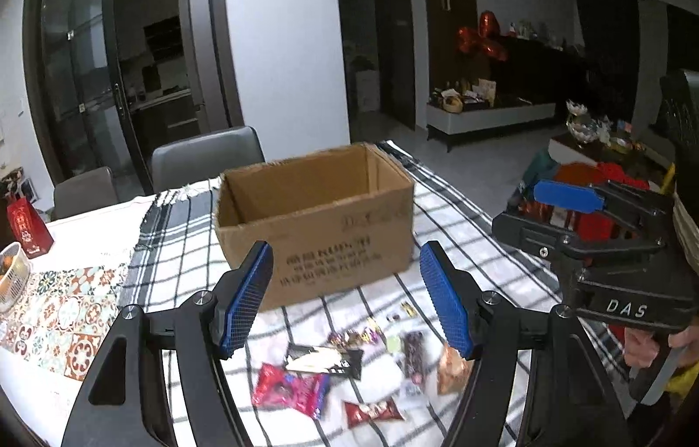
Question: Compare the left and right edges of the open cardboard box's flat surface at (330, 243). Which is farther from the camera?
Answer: right

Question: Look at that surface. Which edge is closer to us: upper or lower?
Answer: upper

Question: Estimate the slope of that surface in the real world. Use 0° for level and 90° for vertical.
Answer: 89 degrees

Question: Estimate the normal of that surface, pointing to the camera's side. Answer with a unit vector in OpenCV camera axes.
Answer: [0.32, 0.59, -0.74]

